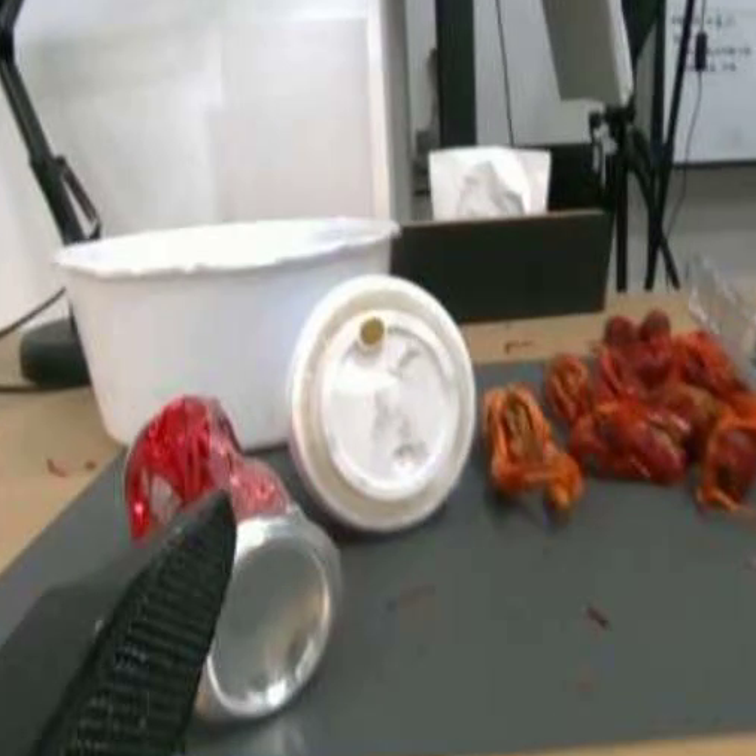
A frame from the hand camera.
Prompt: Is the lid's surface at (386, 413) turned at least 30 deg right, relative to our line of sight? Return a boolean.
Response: False

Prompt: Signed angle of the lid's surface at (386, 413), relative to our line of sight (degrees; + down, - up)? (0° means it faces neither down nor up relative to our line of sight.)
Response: -1

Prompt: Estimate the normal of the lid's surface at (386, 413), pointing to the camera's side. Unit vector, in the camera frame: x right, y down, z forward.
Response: x=0.22, y=-0.05, z=-0.97

